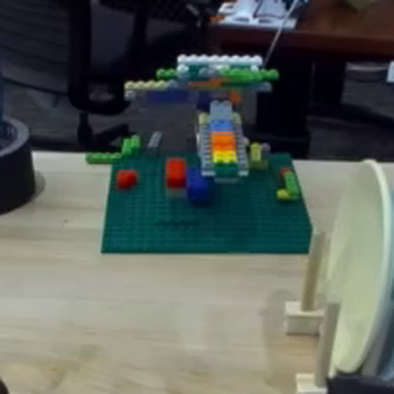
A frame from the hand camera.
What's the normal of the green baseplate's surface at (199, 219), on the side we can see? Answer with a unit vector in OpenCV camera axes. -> [0.03, -0.86, -0.50]
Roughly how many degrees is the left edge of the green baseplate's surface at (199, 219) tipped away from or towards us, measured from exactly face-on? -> 4° towards us
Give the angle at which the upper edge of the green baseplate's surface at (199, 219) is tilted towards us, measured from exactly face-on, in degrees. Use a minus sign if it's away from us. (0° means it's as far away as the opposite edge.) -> -58
